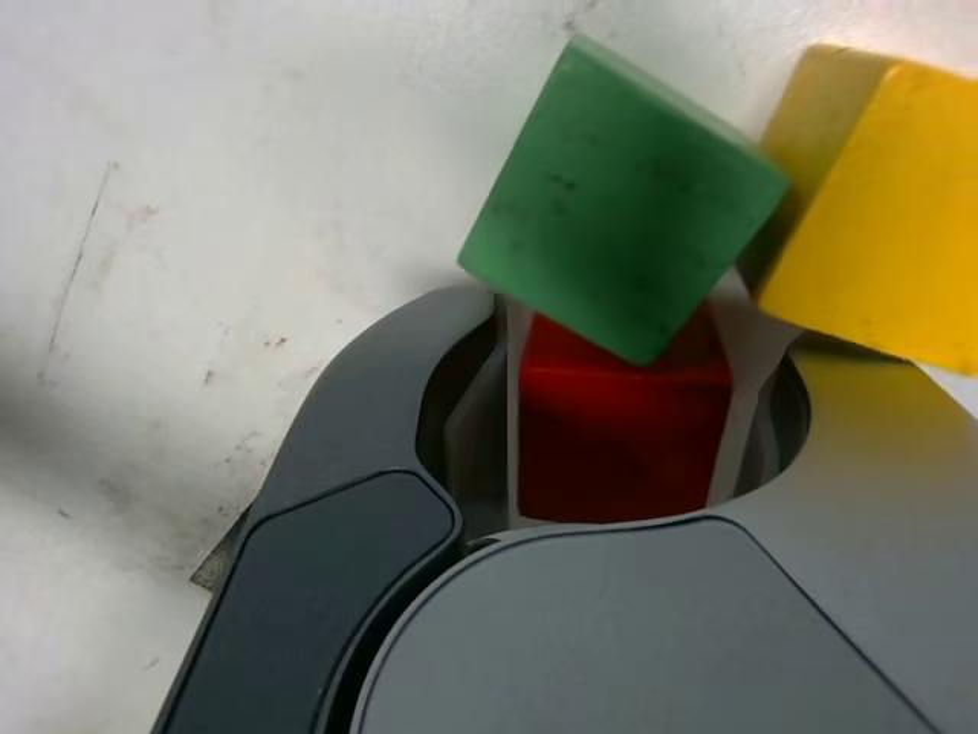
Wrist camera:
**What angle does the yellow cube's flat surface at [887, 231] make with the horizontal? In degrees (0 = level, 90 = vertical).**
9°

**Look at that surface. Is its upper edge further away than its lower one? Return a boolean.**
false

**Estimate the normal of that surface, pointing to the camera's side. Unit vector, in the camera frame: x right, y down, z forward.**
x=-0.21, y=0.38, z=-0.90

